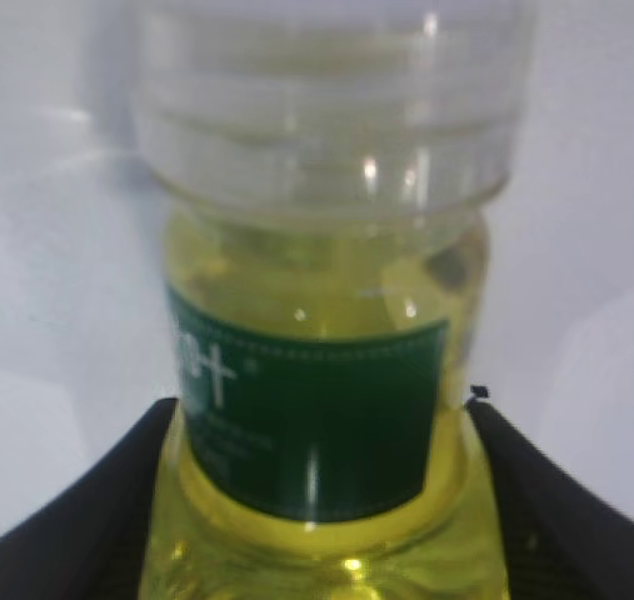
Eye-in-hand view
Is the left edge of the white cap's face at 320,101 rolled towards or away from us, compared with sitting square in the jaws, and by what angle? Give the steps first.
Normal (right, down, forward): x=0.08, y=0.58, z=-0.81
Line between the fingertips: x=1.00, y=0.01, z=0.00
Result: Towards us by 5°
